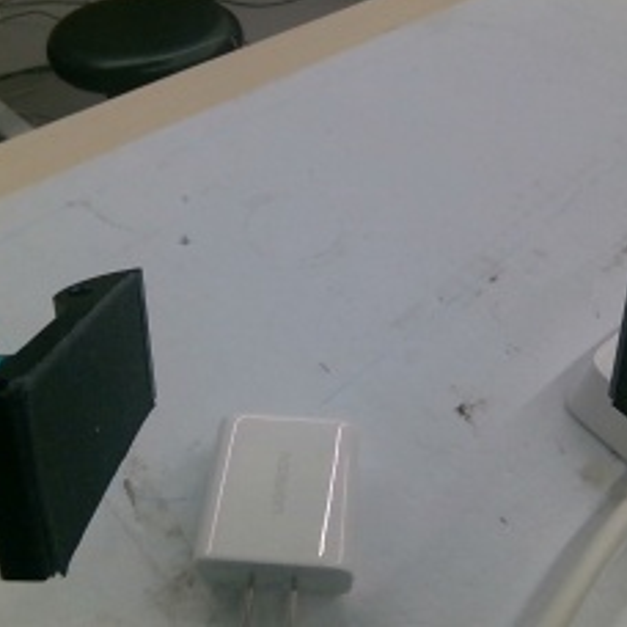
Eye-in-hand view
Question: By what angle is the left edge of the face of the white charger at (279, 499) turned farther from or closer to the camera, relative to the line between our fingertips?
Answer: Closer by 1°

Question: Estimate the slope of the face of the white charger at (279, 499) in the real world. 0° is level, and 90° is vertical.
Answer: 1°

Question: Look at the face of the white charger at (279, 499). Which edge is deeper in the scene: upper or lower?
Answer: Upper

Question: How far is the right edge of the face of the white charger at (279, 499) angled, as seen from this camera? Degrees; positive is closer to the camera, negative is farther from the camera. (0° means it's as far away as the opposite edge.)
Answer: 3

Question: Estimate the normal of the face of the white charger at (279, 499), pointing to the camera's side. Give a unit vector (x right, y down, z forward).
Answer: [0.00, -0.65, -0.76]

